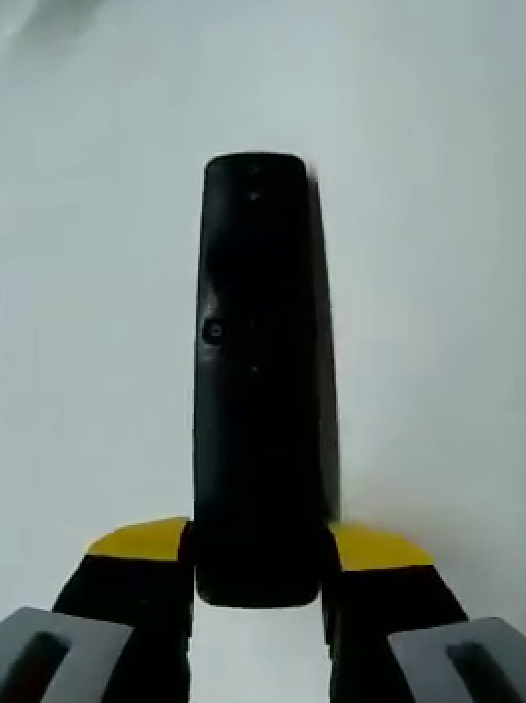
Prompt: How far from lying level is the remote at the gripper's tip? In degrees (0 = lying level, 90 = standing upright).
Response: 2°

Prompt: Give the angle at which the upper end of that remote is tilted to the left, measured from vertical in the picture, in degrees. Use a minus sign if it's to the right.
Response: 1

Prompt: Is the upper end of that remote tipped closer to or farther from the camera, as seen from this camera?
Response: Farther

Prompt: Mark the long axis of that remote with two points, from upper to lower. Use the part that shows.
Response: (253, 154) and (263, 606)

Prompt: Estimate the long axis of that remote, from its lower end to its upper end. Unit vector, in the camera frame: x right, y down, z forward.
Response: [-0.02, -0.98, 0.20]

